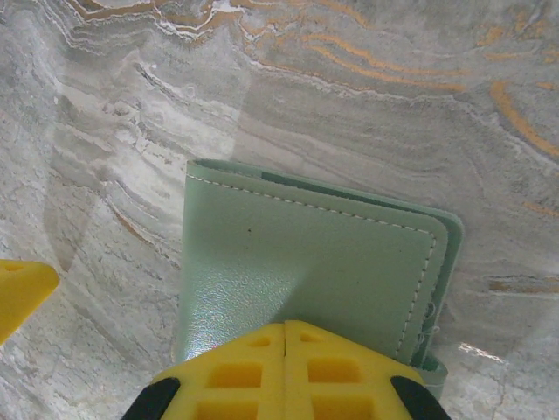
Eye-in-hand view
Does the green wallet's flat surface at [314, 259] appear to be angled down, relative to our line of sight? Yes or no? Yes
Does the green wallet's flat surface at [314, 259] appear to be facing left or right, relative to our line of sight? Left
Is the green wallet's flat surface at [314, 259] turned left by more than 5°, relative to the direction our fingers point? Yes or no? Yes
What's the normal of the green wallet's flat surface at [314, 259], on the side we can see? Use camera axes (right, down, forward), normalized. (-0.28, 0.23, -0.93)
